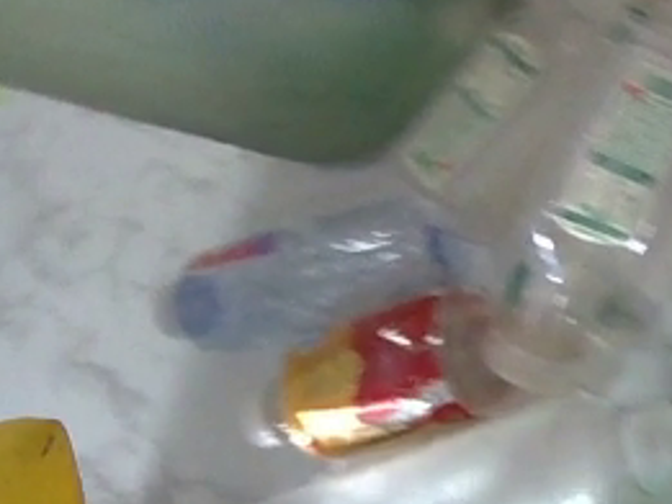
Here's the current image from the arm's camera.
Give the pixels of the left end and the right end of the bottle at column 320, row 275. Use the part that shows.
column 161, row 323 and column 469, row 230
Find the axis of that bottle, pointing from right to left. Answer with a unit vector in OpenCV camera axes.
x=-0.78, y=0.23, z=0.58
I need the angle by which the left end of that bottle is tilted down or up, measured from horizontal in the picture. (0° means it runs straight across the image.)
Down by 17°.
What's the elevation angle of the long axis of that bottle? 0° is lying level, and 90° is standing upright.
2°.
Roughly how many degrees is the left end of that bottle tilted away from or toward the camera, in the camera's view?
Away from the camera by 37°.
